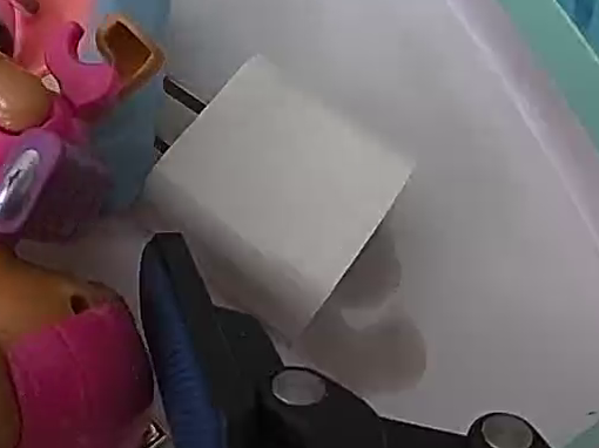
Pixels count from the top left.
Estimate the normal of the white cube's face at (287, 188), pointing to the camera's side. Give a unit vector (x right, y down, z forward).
(0.14, -0.34, -0.93)

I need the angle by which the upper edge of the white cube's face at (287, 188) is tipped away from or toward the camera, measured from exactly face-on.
Away from the camera by 23°

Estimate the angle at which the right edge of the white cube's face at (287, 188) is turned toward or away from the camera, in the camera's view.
Away from the camera by 8°

